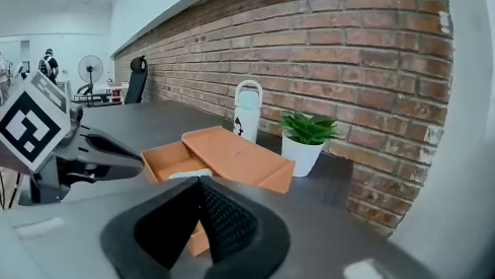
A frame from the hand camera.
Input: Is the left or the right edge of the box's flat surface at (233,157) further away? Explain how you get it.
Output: Normal (right, down, forward): [0.11, -0.89, -0.44]
Result: Right
